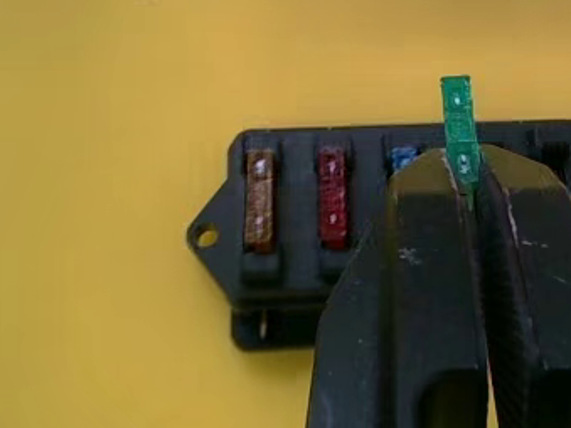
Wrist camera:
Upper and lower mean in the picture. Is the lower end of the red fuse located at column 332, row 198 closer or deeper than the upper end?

Closer

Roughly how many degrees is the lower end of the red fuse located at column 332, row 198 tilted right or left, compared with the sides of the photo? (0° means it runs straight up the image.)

0°

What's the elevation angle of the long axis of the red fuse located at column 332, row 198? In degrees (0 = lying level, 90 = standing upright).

4°

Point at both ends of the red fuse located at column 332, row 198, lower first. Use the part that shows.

column 333, row 250 and column 332, row 147

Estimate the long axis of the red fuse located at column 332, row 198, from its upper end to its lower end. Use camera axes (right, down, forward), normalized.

[-0.01, 0.95, -0.32]

